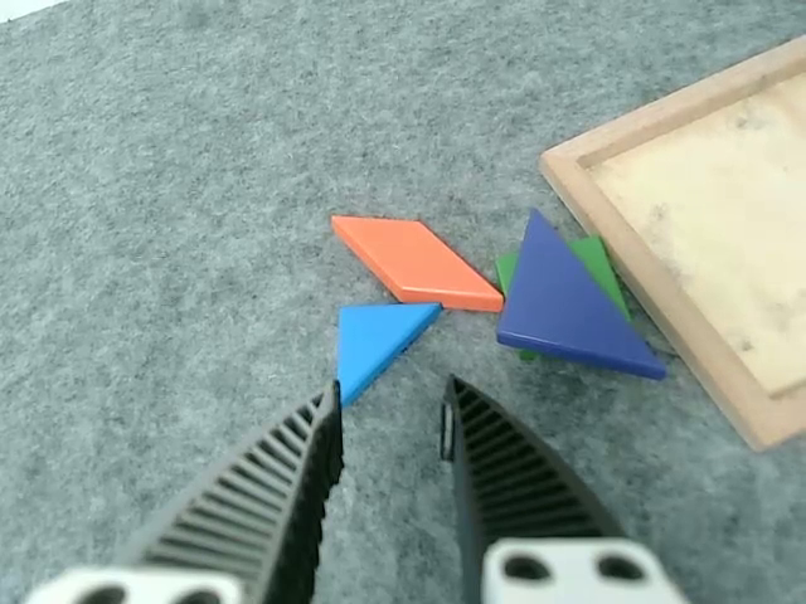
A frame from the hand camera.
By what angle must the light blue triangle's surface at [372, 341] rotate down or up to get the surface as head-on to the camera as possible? Turn it down by 23°
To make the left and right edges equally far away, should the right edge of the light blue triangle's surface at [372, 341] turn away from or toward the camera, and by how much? Turn it away from the camera by 14°
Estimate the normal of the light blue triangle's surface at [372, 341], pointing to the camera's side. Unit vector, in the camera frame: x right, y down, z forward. [-0.18, -0.45, -0.88]
